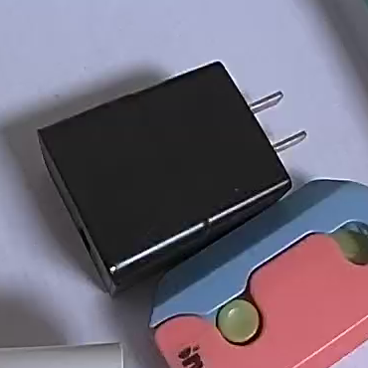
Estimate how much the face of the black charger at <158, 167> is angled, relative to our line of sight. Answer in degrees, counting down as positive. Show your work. Normal (right, down, forward): [0.16, -0.32, -0.93]
Result: -20
